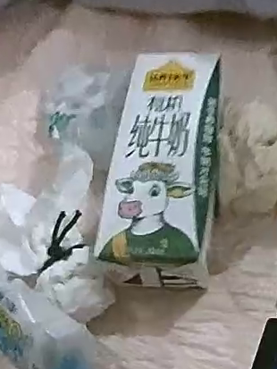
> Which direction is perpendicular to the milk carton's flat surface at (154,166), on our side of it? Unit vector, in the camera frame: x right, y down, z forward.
(-0.24, -0.52, -0.82)
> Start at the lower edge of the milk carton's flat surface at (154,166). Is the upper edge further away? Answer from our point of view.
Yes.
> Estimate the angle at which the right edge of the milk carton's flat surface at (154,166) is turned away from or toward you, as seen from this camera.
15° toward me.
